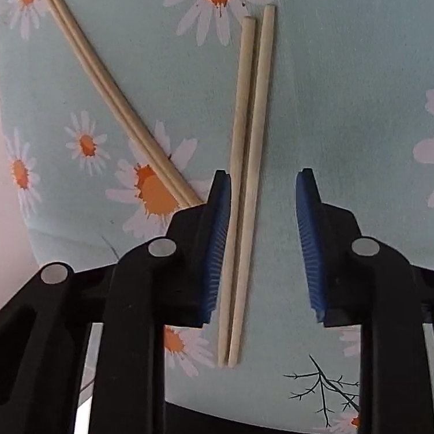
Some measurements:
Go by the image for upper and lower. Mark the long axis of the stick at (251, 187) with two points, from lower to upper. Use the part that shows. (233, 367) and (269, 5)
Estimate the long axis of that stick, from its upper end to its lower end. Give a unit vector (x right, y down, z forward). [-0.06, 0.89, 0.45]
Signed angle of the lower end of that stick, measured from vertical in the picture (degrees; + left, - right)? 6
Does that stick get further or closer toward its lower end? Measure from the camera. Further.
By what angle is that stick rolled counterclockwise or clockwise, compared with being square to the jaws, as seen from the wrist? 5 deg clockwise.
